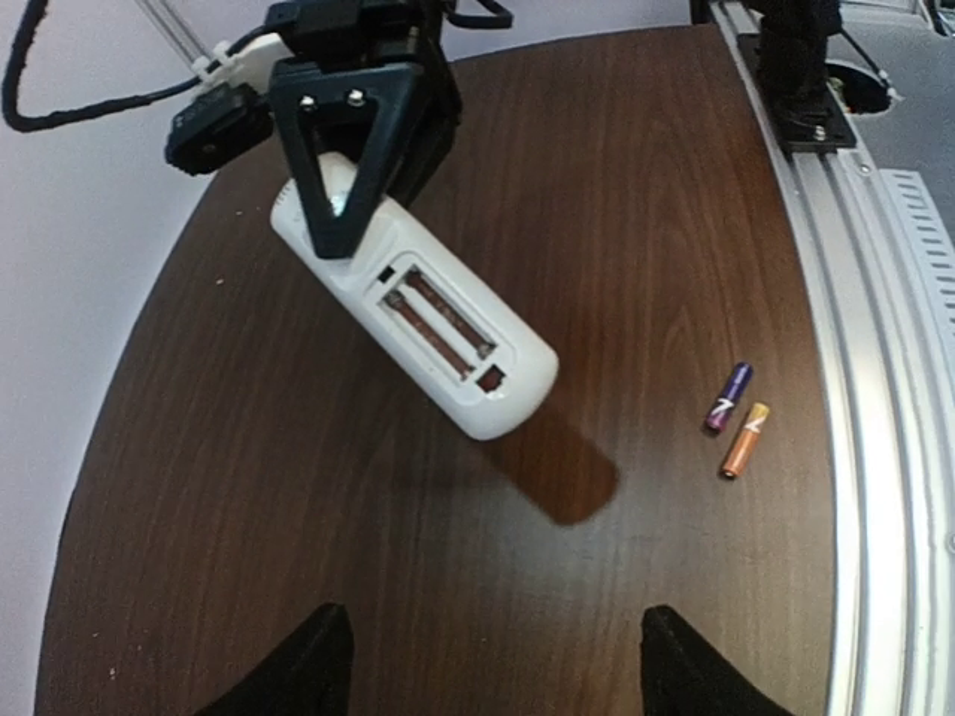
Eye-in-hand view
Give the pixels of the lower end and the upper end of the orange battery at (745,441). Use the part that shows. (727,478) and (762,404)
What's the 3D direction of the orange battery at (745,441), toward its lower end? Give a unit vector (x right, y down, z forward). (-0.56, 0.79, -0.23)
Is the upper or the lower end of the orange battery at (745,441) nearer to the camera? Lower.
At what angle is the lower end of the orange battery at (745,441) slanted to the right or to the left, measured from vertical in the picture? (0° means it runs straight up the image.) Left by 25 deg.
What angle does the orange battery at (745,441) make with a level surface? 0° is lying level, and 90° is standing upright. 0 deg.
